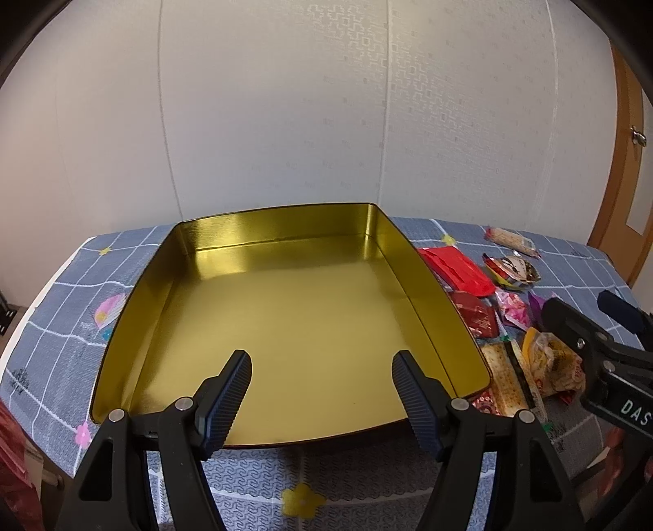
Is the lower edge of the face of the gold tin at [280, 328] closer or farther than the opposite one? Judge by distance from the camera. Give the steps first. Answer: Normal (right, down, forward): [0.01, -0.80, -0.60]
Result: Closer.
